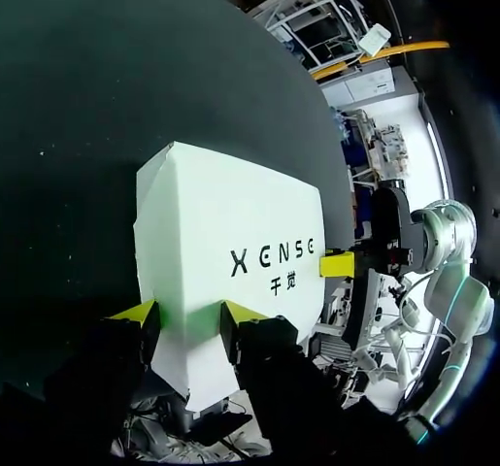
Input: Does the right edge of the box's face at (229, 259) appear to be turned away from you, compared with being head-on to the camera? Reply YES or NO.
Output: YES
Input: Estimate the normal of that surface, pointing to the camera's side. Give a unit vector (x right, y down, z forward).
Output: [0.78, -0.03, -0.62]
